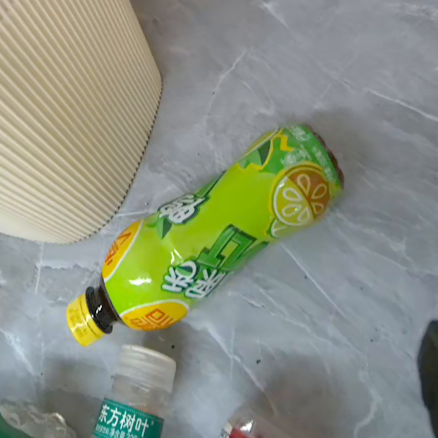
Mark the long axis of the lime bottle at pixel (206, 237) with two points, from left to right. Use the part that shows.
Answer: (70, 334) and (329, 149)
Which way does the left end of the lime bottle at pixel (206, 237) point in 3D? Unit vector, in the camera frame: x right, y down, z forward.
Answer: [-0.84, 0.54, 0.03]
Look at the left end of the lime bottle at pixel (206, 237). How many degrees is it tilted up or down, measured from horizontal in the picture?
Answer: Down by 36°.
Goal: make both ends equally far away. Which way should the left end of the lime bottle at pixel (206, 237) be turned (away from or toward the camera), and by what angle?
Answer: Turn it toward the camera by 5°.
